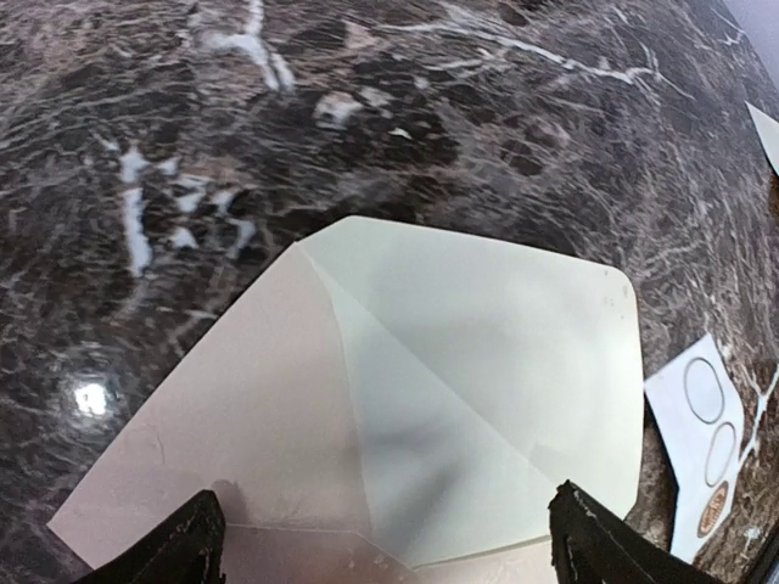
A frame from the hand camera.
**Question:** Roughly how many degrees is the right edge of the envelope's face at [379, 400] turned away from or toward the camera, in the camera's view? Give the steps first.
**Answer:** Normal (right, down, forward): (0.31, -0.17, -0.94)
Result: Away by 17°

